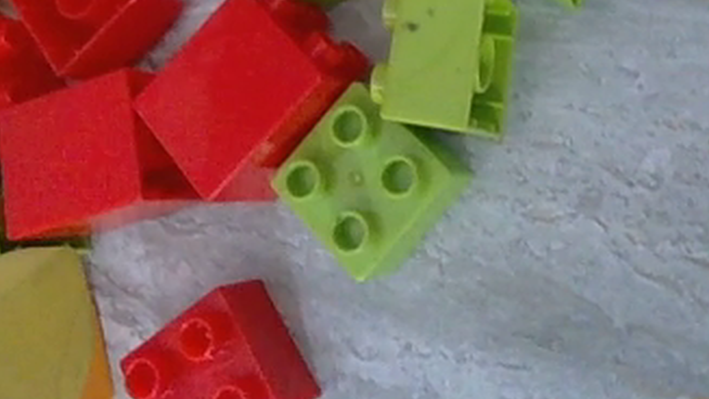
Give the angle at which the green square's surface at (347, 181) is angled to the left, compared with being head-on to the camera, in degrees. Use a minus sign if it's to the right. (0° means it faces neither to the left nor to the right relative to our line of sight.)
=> 21
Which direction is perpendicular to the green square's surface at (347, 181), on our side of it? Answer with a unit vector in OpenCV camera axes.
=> x=-0.36, y=0.05, z=-0.93
